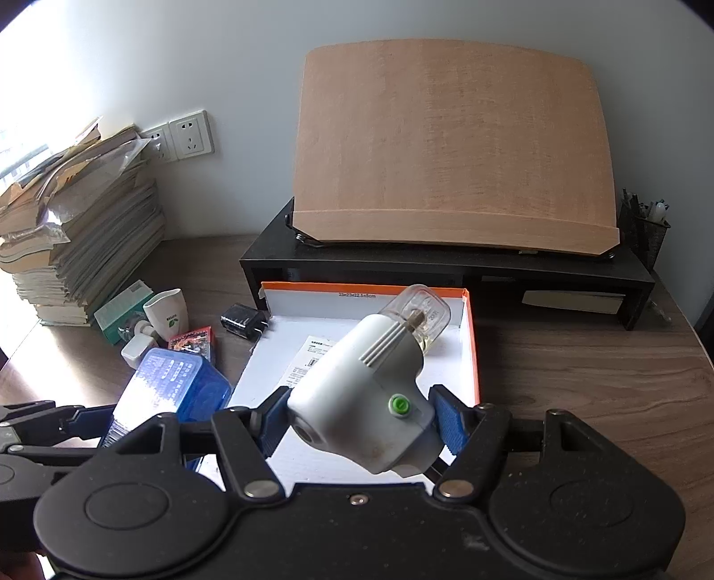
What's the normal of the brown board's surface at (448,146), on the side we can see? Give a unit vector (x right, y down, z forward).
(-0.21, 0.07, -0.98)
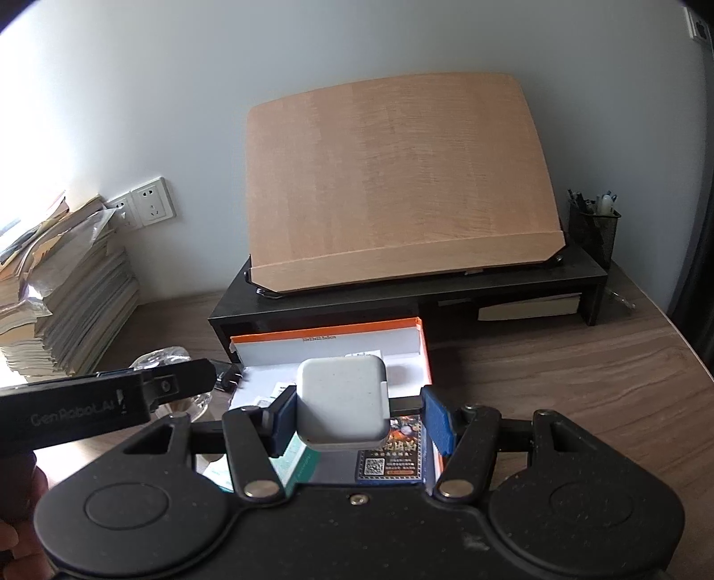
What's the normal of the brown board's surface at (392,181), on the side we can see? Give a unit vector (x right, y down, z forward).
(-0.15, -0.02, -0.99)
